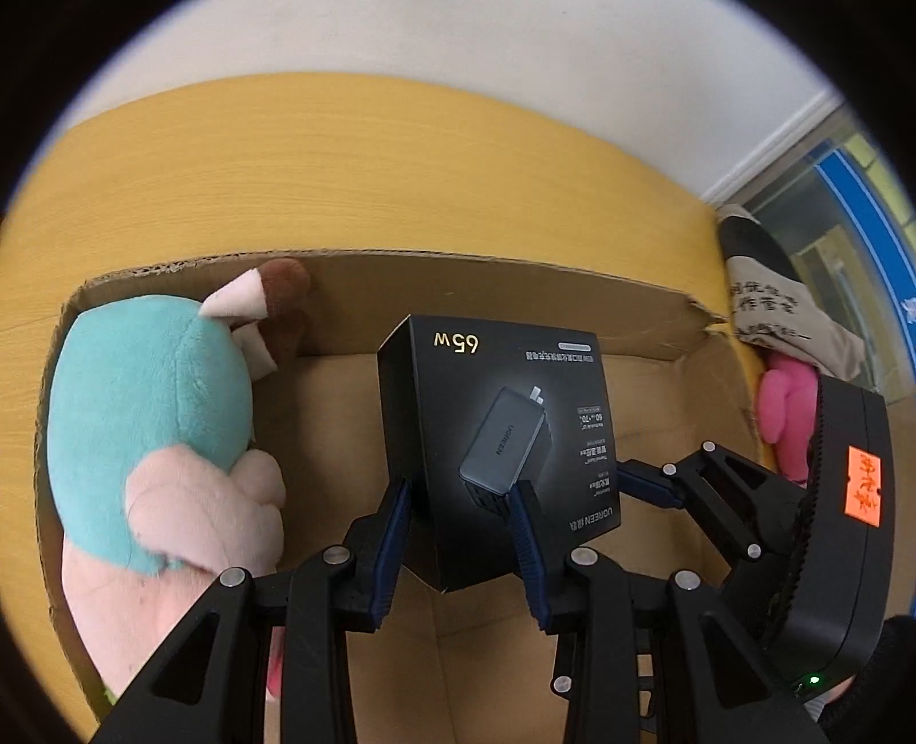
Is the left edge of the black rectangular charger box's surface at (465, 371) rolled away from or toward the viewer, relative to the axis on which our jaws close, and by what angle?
29 degrees toward the viewer
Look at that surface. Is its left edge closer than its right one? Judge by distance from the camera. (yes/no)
Yes
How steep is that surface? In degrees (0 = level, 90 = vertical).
11 degrees
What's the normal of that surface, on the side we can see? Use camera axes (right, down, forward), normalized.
(0.50, -0.24, -0.83)
